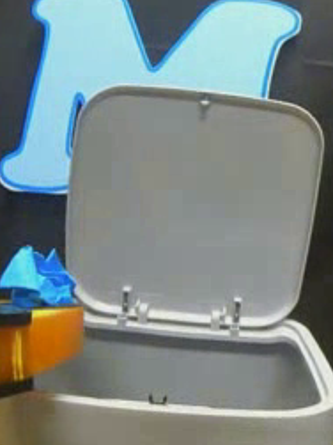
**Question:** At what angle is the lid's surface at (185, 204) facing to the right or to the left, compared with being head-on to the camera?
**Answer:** 5 degrees to the left

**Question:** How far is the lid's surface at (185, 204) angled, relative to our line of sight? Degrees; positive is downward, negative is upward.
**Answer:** 11

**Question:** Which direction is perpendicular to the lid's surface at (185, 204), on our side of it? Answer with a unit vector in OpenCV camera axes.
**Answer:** (-0.11, 0.22, -0.97)

